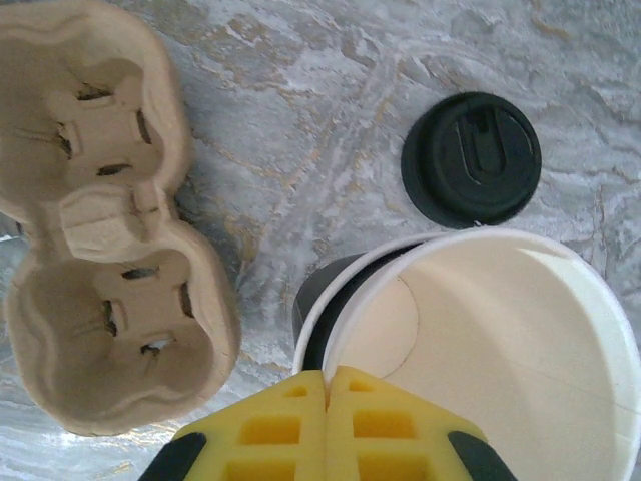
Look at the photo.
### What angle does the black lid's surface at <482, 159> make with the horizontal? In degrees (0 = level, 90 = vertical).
1°.

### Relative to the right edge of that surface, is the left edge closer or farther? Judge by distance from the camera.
Closer.

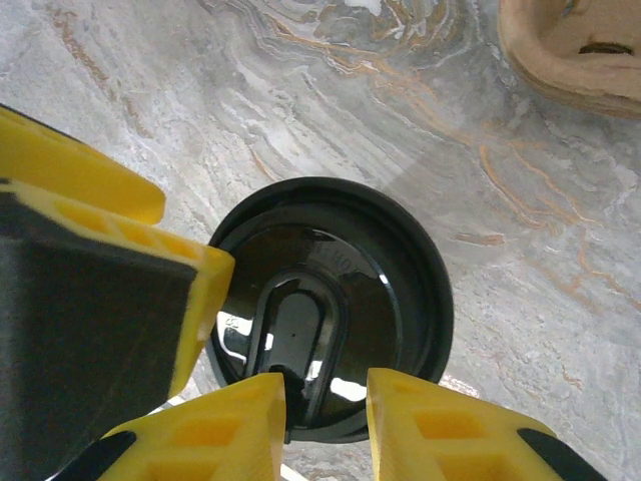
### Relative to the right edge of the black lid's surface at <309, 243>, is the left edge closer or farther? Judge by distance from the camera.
Farther.

